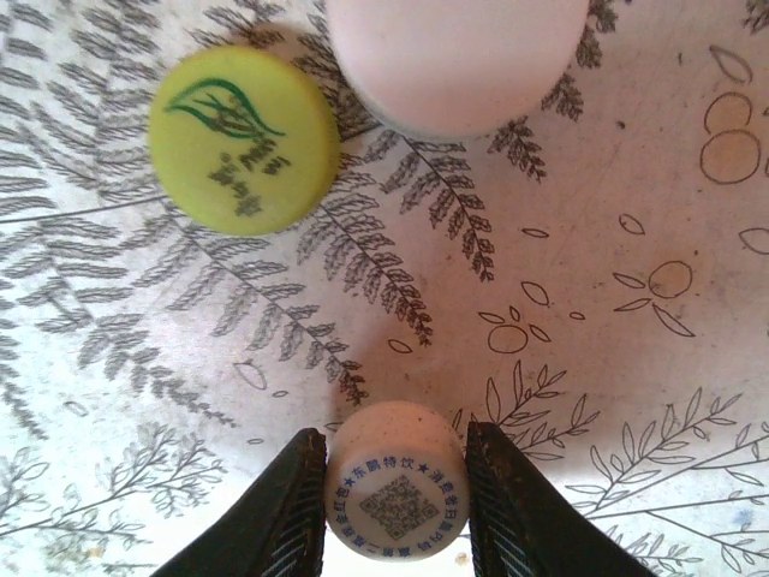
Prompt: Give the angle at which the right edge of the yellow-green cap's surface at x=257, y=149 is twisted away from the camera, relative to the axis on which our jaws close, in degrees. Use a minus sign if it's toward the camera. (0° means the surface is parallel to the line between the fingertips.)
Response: -1

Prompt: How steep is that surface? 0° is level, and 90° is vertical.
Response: 2 degrees

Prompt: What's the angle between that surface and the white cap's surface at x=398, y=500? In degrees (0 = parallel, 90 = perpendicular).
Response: 1 degree

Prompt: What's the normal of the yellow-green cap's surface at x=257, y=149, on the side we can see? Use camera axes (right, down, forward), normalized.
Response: x=-0.03, y=0.29, z=-0.96

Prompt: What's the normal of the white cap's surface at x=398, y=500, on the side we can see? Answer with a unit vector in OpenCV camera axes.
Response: x=-0.01, y=0.29, z=-0.96

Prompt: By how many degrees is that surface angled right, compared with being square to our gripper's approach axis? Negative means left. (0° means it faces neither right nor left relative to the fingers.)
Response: 0

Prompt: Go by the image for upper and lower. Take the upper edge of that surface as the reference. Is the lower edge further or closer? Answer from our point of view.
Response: further

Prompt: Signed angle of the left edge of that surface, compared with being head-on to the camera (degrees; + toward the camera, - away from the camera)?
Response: 1

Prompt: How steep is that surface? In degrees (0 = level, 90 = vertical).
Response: 0 degrees

